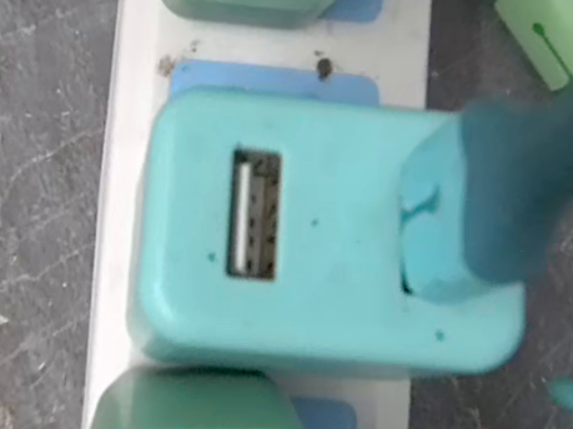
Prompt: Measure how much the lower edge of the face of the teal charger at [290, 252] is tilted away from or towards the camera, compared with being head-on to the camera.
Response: towards the camera by 5°

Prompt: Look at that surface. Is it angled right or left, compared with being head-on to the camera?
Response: right

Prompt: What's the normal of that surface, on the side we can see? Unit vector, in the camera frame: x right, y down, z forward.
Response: x=0.15, y=-0.12, z=-0.98

